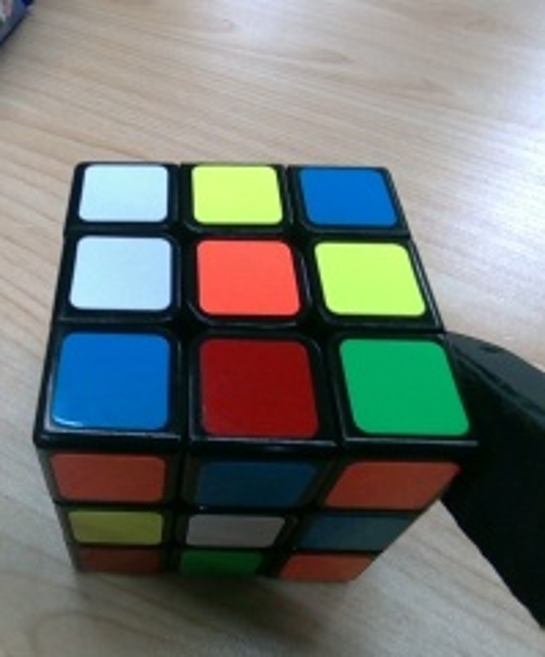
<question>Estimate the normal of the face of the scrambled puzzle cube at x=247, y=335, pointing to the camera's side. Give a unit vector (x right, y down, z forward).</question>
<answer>(0.19, -0.58, -0.79)</answer>
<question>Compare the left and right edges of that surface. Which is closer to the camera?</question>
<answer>Left</answer>
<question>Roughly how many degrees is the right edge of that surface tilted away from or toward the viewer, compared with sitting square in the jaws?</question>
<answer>Away by 2°</answer>
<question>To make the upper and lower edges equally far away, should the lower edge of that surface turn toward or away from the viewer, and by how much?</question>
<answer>Turn it away from the viewer by 35°</answer>
